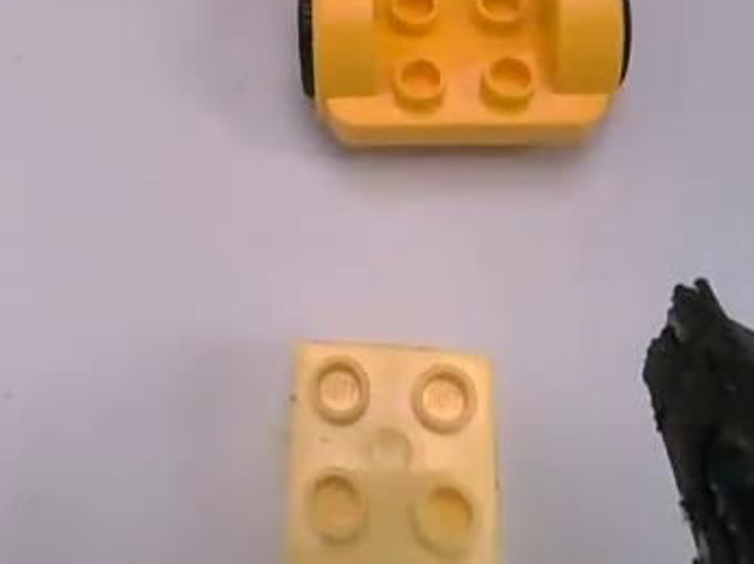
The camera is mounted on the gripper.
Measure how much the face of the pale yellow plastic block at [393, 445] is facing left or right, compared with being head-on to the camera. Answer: Right by 3 degrees
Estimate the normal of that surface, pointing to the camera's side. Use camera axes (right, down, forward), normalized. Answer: [0.04, -0.24, -0.97]
